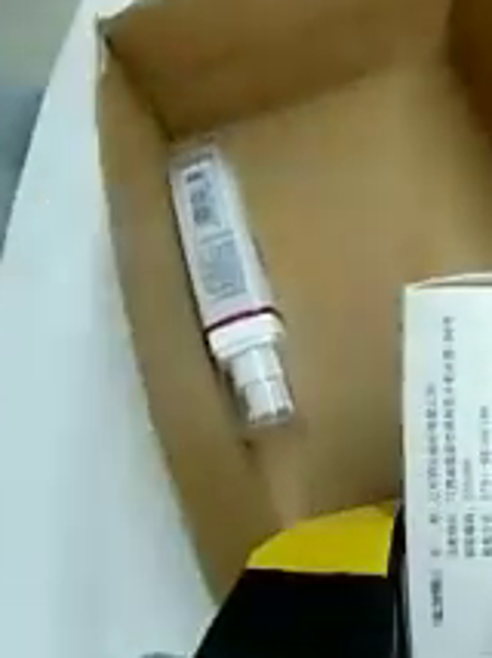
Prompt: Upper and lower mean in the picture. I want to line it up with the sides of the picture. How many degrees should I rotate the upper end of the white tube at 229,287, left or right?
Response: Turn it right by 17 degrees.

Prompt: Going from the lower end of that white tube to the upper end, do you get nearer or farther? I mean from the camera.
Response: Farther.

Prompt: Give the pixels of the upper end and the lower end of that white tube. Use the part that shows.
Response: 191,147 and 276,424

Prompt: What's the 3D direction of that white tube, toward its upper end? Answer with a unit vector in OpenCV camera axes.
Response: x=-0.30, y=-0.90, z=0.31

